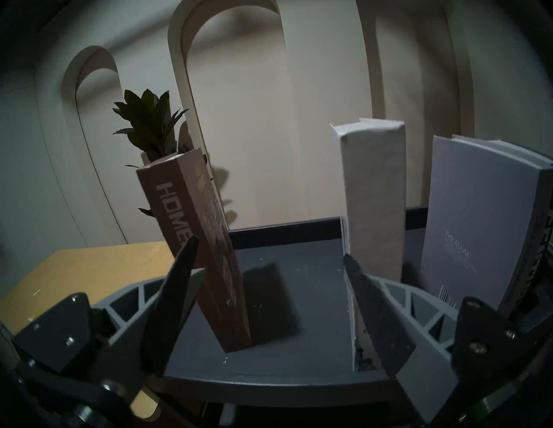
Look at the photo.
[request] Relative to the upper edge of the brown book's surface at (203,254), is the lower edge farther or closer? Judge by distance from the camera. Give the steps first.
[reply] Normal (right, down, forward): x=0.25, y=0.35, z=-0.90
Result: farther
